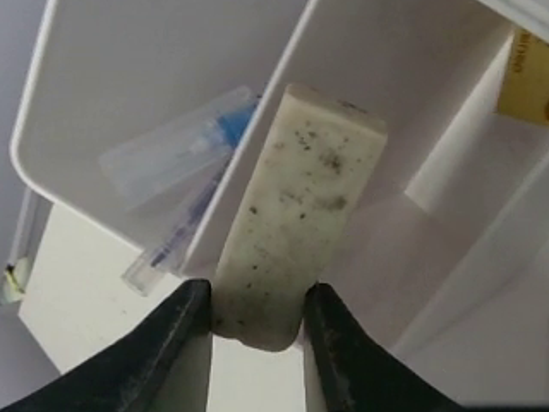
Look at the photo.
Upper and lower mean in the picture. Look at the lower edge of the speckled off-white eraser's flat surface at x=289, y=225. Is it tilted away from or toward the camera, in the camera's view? Away from the camera.
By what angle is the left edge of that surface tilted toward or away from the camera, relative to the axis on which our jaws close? 4° away from the camera.
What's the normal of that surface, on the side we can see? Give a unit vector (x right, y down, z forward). x=-0.09, y=0.40, z=-0.91
